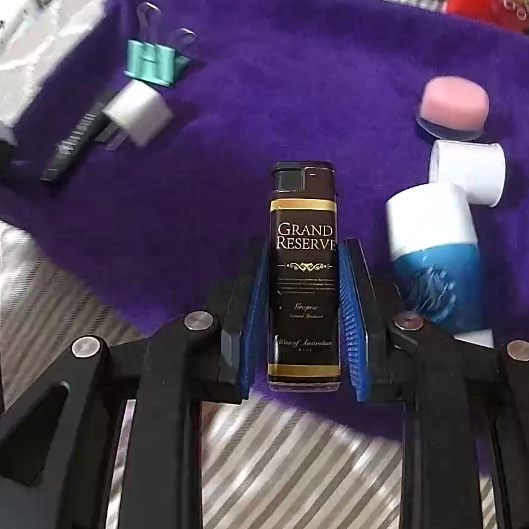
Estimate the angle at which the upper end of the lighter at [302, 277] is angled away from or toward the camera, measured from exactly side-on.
Away from the camera by 8 degrees.

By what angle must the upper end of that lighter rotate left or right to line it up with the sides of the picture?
Turn it left by 1 degree.

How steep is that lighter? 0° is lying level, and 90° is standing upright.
4 degrees.

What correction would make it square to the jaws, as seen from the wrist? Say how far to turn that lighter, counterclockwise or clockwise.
Turn it counterclockwise by 1 degree.

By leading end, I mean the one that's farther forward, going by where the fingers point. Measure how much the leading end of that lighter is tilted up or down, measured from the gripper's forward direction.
Up by 49 degrees.

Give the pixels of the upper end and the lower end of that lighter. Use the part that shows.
[304, 161] and [301, 392]

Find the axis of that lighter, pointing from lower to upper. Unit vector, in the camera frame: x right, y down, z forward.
(0.04, -0.99, 0.15)

